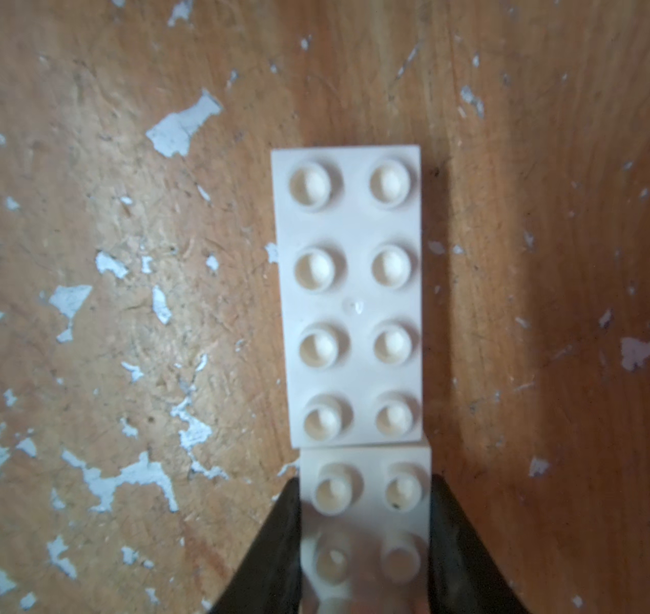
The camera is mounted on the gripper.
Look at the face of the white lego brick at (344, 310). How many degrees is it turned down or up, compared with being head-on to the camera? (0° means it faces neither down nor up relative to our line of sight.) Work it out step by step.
Normal (right, down, forward): (-0.01, 0.16, -0.99)
Result: 10 deg down.
